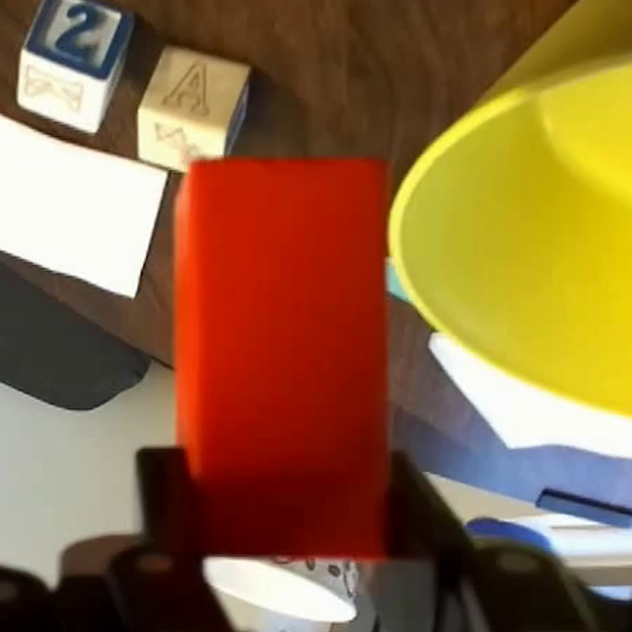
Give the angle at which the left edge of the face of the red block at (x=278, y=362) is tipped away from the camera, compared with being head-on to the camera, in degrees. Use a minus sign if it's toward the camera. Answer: -5
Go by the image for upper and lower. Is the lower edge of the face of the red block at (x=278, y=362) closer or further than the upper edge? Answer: closer
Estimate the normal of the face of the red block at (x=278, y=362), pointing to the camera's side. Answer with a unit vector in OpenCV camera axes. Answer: (0.11, -0.23, -0.97)
